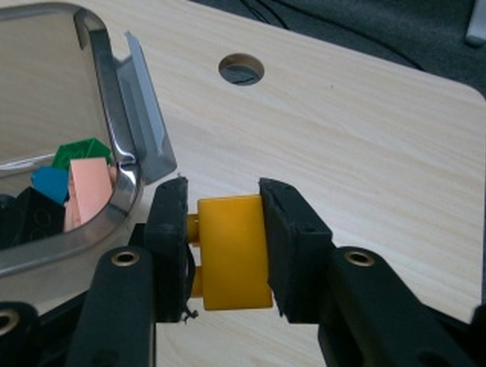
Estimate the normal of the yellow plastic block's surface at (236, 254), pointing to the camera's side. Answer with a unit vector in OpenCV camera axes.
x=0.10, y=-0.18, z=-0.98
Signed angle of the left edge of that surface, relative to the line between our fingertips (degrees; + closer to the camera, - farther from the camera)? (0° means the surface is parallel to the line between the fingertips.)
-3
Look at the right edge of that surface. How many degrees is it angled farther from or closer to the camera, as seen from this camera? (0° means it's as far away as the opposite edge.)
5° farther from the camera
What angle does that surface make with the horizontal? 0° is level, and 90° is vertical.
18°
